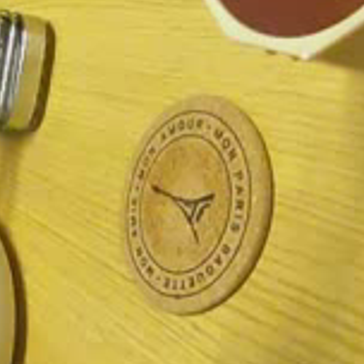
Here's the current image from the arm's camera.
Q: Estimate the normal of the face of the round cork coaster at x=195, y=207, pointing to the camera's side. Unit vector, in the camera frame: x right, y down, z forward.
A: (-0.77, -0.15, -0.62)
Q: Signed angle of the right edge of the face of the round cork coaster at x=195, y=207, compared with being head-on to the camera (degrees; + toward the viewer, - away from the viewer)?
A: 50
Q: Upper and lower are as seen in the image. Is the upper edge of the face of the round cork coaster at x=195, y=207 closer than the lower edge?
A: No
